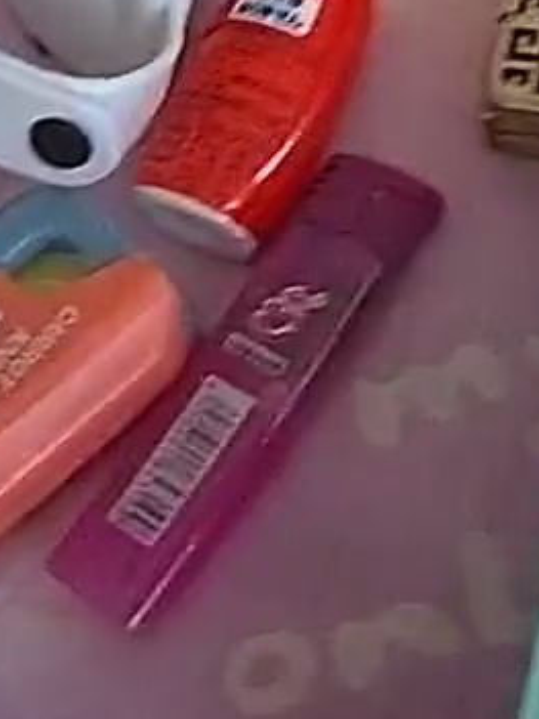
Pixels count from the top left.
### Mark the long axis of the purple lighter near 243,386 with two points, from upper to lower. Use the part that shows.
390,160 and 90,606

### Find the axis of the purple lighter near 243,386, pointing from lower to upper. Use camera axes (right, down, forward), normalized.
x=0.53, y=-0.83, z=0.16

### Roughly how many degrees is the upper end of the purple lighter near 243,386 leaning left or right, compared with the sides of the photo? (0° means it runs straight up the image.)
Right by 34 degrees

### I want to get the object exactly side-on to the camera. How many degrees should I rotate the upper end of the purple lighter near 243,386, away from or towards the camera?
Turn it towards the camera by 8 degrees

